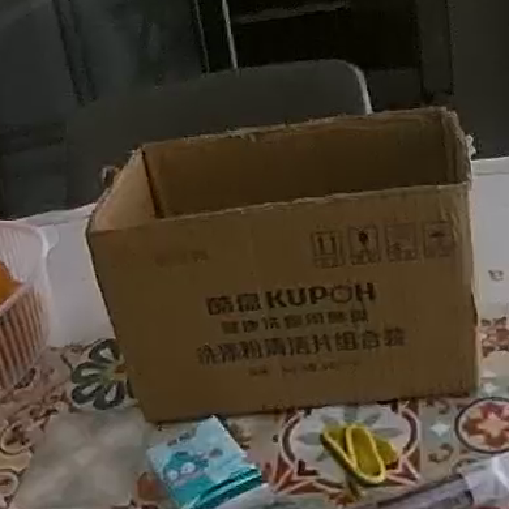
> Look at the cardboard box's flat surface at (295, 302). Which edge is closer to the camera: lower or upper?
upper
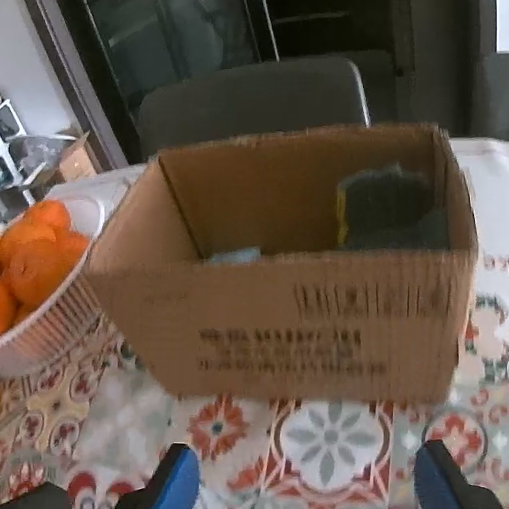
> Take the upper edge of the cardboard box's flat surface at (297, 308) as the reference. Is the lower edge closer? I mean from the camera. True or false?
false
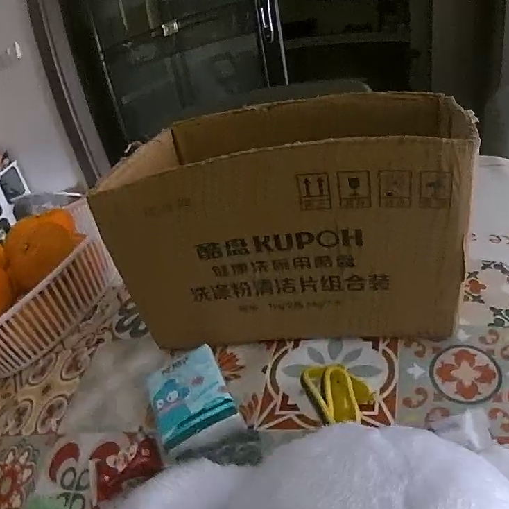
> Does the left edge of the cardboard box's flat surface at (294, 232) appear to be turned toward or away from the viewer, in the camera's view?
away
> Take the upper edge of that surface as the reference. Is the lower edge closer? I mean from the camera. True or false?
false
